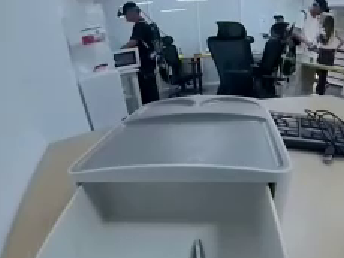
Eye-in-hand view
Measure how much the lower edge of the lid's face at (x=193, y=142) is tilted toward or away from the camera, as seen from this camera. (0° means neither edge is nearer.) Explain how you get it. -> Normal (right, down, forward): (-0.12, -0.94, -0.31)
Result: 68 deg toward the camera
